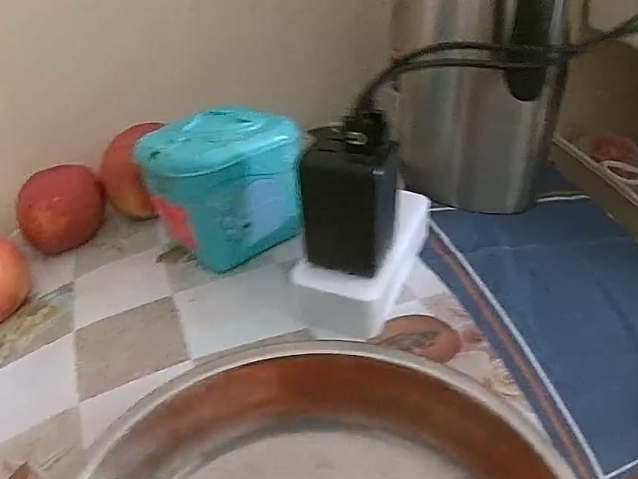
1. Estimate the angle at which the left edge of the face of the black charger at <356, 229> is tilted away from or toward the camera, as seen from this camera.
20° away from the camera
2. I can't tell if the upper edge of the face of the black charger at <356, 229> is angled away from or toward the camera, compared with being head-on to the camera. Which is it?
toward the camera
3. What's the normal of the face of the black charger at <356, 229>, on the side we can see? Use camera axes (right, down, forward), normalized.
x=-0.32, y=0.59, z=-0.74
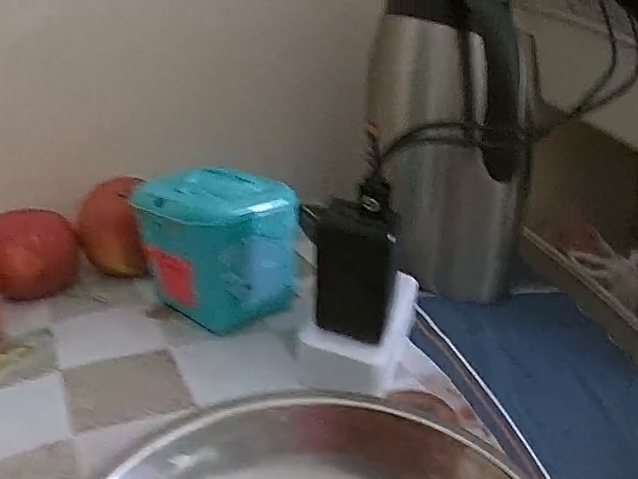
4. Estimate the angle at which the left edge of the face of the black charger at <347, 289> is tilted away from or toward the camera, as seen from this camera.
13° away from the camera
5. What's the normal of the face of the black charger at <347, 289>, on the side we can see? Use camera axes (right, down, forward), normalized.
x=-0.23, y=0.40, z=-0.89
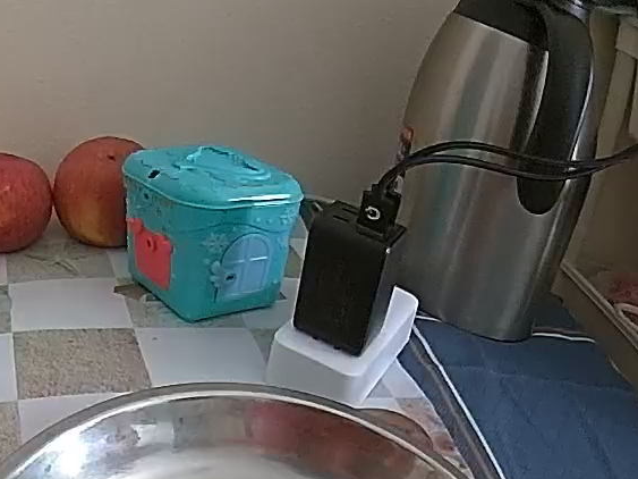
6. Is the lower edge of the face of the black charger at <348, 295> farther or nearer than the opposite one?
farther
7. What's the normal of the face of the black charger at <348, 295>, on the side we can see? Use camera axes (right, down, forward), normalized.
x=-0.35, y=0.34, z=-0.87
